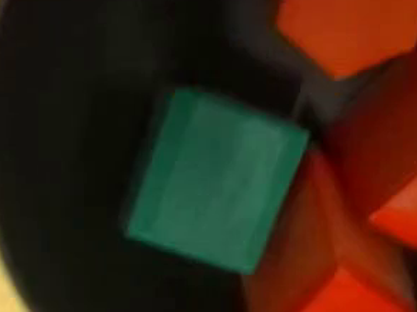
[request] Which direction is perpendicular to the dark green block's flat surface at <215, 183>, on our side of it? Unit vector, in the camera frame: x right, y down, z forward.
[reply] [0.11, 0.21, -0.97]
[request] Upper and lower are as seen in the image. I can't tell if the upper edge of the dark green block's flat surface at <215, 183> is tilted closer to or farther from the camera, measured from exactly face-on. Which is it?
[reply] Closer
